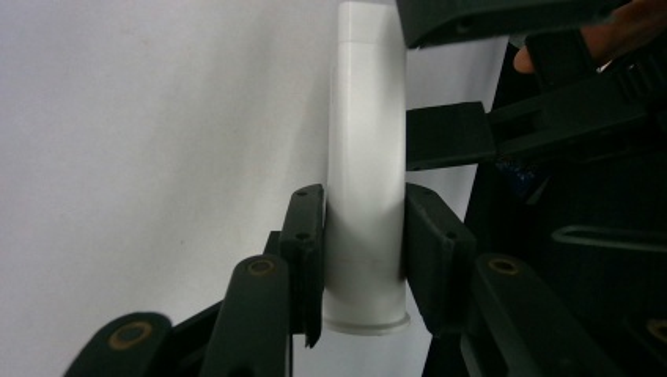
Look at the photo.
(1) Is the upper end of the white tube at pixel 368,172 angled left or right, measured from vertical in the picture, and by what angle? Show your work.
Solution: Ends: upper 372,3; lower 364,334
Result: 1 degree right
